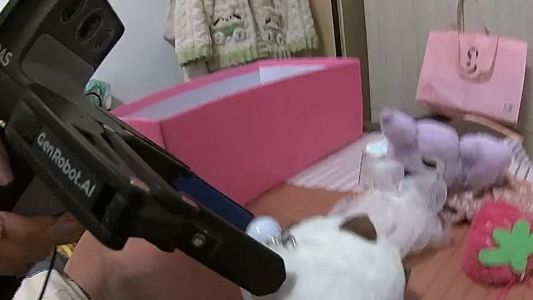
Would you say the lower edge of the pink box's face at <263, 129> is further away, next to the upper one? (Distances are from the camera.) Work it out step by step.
Normal (right, down, forward): x=0.68, y=0.15, z=-0.72
Result: Yes
